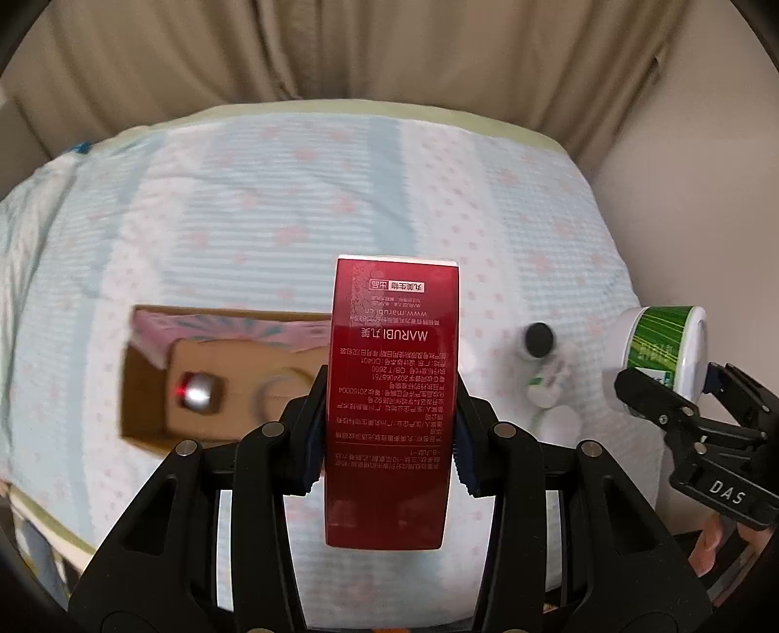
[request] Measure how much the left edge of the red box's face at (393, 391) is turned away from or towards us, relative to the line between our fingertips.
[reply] Towards us by 5°.
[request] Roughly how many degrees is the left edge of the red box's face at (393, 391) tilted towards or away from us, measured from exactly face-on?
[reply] Towards us by 6°.
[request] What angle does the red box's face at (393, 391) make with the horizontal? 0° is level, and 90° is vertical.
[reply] 13°.
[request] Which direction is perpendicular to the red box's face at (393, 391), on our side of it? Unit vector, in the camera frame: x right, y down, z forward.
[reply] x=0.09, y=-0.11, z=-0.99
